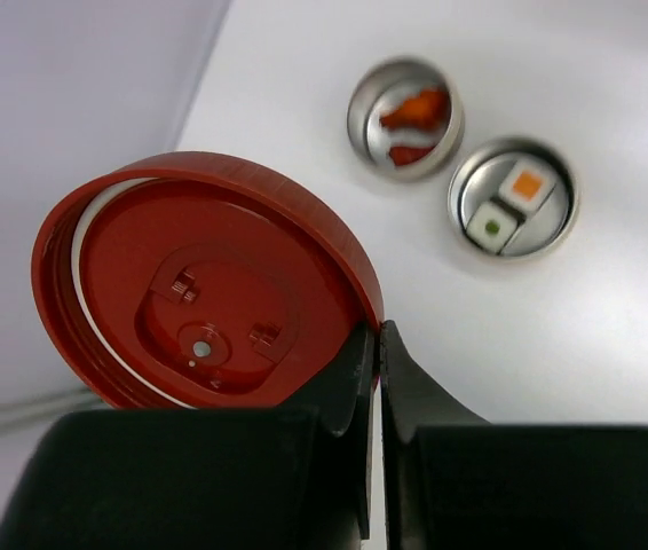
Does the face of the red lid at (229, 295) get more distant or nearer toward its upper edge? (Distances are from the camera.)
Nearer.
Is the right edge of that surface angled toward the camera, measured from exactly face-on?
Yes.
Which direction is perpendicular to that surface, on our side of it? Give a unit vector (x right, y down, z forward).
(-0.22, 0.50, -0.84)
